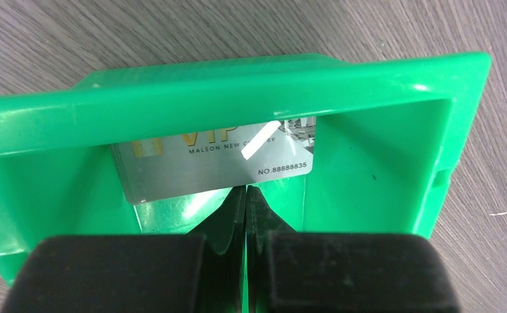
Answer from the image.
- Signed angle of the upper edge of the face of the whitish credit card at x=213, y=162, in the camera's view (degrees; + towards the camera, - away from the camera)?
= 24
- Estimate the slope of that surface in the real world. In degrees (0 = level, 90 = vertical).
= 5 degrees
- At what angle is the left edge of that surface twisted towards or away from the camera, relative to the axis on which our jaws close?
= towards by 12 degrees
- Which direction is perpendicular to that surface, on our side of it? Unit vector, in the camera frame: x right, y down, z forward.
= [0.23, 0.38, -0.89]
